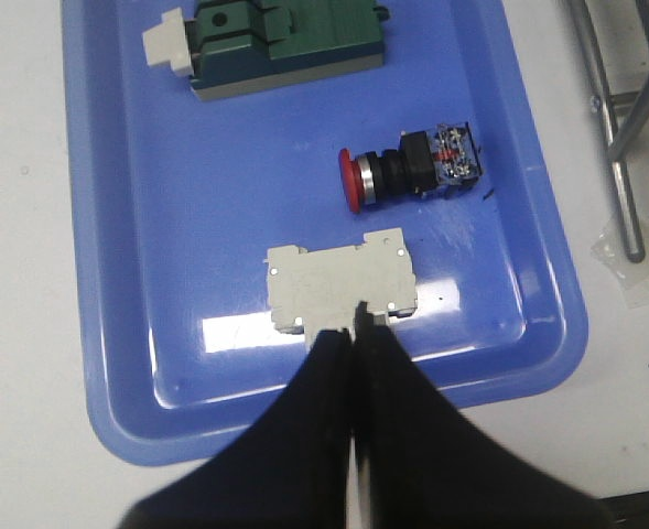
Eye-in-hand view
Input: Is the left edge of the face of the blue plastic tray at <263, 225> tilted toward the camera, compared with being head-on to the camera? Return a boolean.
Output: False
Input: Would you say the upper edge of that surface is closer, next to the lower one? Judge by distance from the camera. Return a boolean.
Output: False
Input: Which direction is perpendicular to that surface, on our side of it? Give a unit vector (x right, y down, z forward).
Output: [-0.11, -0.17, -0.98]
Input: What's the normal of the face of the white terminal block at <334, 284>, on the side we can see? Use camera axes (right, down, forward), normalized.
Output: [-0.11, -0.16, -0.98]
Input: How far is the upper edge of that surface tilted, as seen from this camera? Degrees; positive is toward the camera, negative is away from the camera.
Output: -7
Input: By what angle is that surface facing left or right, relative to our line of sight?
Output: 5° left
